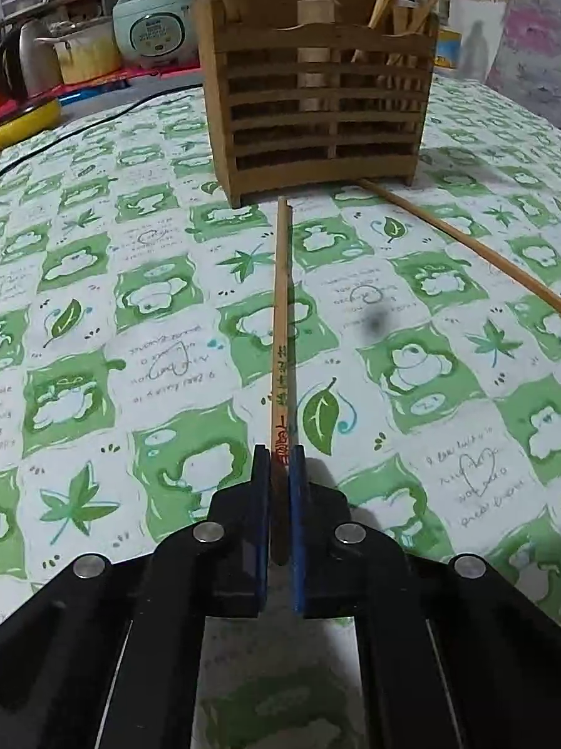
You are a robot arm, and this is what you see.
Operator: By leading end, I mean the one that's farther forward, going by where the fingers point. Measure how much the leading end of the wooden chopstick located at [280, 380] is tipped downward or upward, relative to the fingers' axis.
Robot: Upward by 37 deg.
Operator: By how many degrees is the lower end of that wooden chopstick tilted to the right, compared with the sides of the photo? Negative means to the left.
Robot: 0
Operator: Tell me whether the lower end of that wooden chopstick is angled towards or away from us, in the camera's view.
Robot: Towards us.
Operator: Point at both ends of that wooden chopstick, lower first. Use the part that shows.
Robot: [279, 565] and [281, 196]
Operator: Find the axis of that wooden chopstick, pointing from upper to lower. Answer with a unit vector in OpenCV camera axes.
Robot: x=-0.01, y=0.82, z=-0.58
